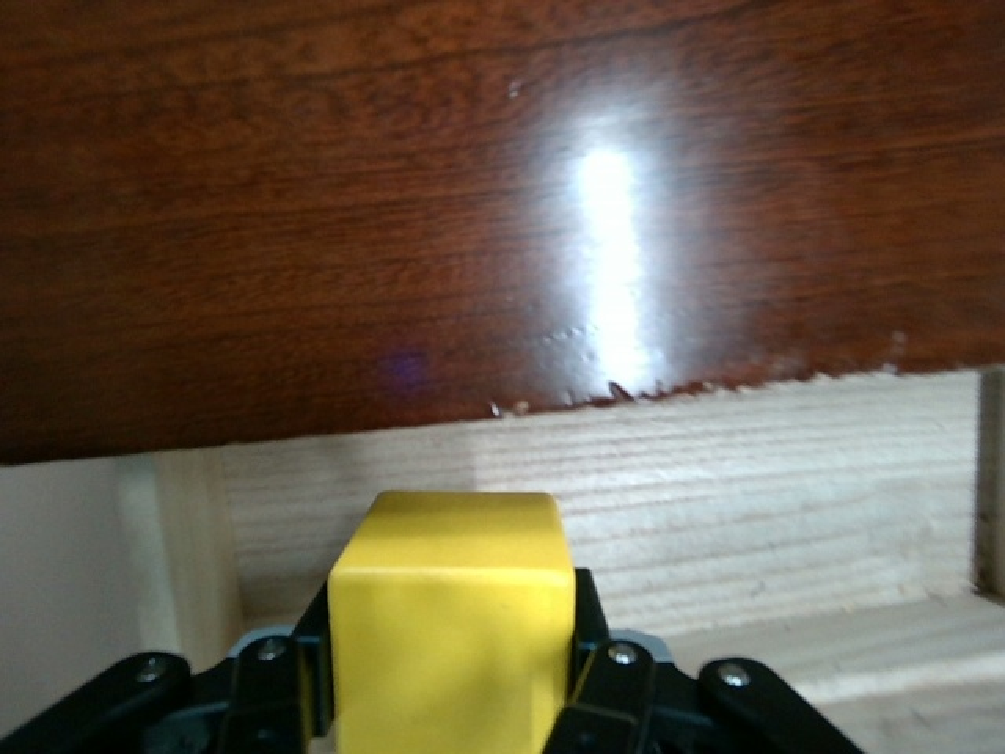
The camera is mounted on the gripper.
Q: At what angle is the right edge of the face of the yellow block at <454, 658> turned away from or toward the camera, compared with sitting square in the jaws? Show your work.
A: Normal (right, down, forward): [0.00, 0.13, -0.99]
Line between the fingertips: [1.00, -0.01, 0.00]
Result: 0°.
